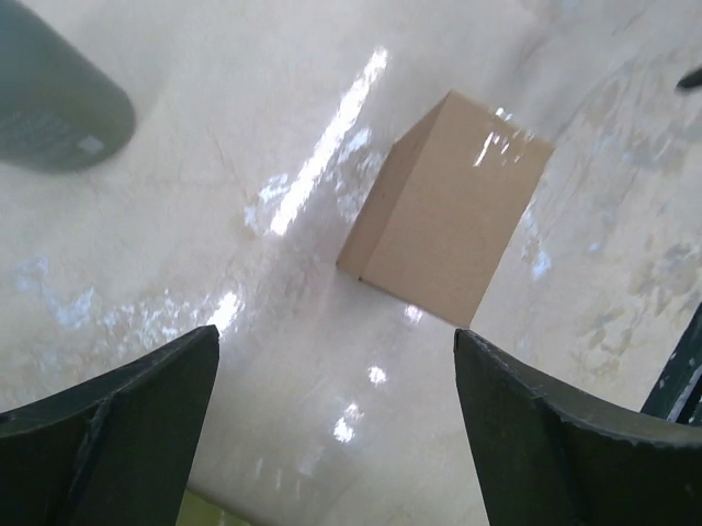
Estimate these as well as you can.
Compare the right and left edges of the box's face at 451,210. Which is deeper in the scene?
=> Right.
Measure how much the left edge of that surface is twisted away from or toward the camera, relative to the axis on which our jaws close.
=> 8° toward.
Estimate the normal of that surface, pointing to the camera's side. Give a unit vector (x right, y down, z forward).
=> [0.14, 0.01, -0.99]
